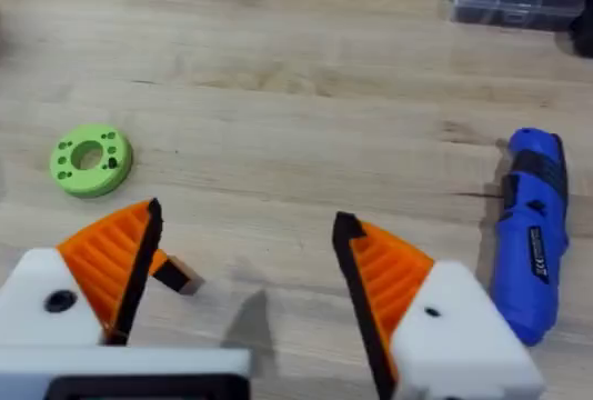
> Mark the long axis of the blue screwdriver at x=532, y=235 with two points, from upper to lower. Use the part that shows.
x=541, y=127 and x=523, y=344
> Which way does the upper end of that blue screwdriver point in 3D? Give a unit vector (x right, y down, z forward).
(0.29, -0.87, 0.39)
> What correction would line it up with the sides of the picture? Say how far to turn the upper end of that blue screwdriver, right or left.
Turn it 5° left
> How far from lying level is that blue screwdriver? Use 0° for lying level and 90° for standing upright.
2°
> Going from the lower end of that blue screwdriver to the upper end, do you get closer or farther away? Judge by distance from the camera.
Farther away
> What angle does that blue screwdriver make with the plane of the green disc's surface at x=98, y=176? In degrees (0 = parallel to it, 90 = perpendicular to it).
1°
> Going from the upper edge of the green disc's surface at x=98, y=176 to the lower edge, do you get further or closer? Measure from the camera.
Closer
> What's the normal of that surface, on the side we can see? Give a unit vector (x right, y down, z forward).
(0.01, -0.38, -0.92)
